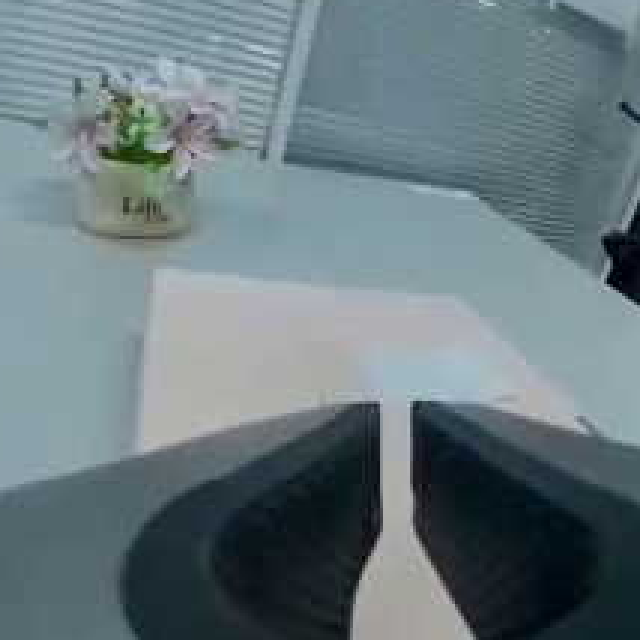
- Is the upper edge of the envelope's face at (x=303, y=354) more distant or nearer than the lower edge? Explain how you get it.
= Normal (right, down, forward): x=0.23, y=-0.79, z=-0.56
Result: More distant
